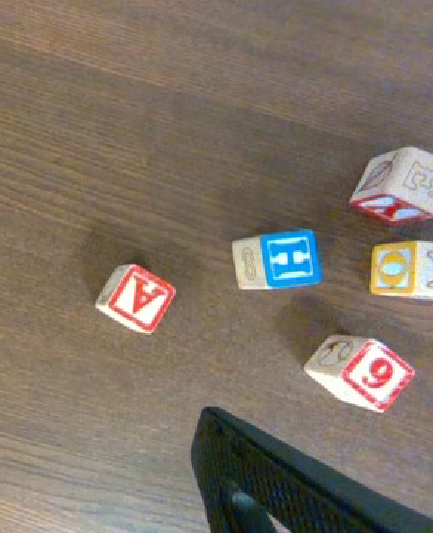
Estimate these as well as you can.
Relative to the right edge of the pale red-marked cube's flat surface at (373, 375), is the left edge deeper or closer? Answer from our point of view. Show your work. Normal (right, down, forward): x=0.42, y=-0.05, z=-0.91
Result: Closer.
